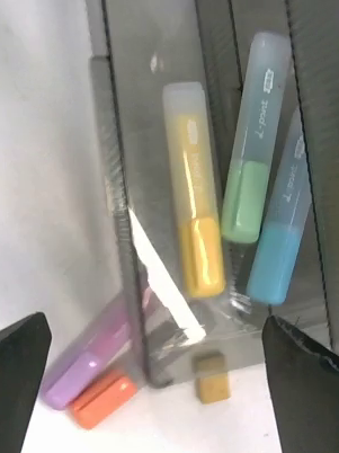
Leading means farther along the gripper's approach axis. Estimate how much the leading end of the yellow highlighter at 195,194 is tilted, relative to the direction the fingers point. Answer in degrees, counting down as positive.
-41
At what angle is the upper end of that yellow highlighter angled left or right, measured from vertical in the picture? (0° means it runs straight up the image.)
left by 6°
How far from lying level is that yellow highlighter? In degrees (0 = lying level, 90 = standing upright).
4°
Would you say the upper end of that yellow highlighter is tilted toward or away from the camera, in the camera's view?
away
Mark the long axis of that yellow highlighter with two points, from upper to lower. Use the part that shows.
183,82 and 205,297
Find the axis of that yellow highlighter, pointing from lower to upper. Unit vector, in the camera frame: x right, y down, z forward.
(-0.10, -0.99, 0.08)
